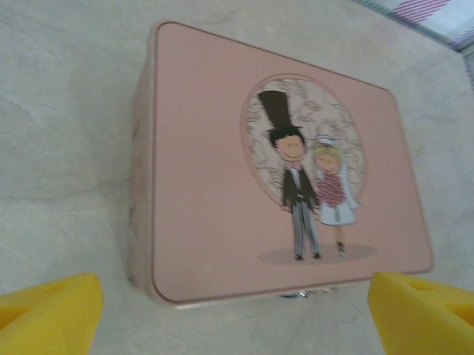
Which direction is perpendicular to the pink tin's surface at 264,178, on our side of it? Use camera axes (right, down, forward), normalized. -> (0.46, -0.27, -0.85)
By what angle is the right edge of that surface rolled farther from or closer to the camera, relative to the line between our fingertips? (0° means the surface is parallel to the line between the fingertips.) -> 27° farther
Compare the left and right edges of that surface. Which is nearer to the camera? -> left
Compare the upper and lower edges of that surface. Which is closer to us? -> lower
